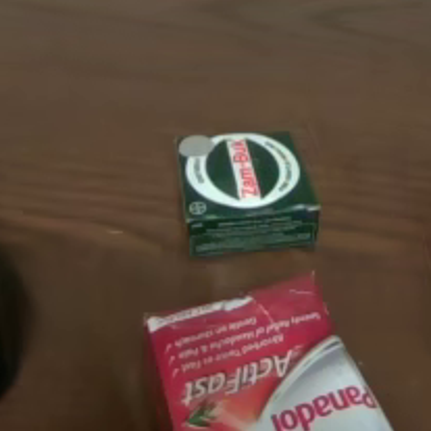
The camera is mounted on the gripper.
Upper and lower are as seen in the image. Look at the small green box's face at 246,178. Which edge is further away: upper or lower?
upper

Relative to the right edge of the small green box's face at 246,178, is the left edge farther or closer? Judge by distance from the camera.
closer

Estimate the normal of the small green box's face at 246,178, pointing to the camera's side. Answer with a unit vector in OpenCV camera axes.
x=0.08, y=-0.62, z=-0.78

